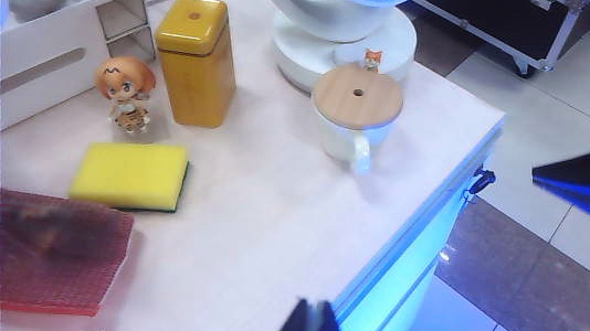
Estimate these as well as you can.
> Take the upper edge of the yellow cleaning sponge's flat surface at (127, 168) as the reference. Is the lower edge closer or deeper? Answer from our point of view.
closer
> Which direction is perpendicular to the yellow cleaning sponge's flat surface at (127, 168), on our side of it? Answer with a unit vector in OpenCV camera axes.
x=0.01, y=-0.59, z=-0.81
